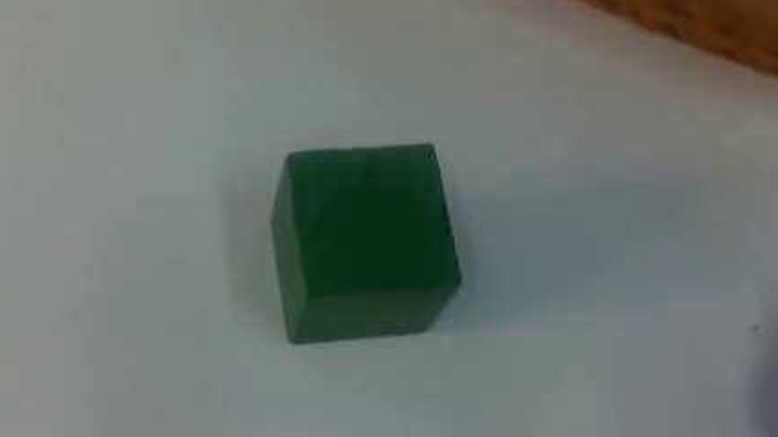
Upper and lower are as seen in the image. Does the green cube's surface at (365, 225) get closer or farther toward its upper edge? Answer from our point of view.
Farther.
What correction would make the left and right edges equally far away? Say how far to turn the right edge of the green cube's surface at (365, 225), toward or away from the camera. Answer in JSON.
{"turn": "toward", "degrees": 9}
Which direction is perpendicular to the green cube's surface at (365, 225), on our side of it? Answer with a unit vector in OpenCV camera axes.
[0.16, -0.43, -0.89]
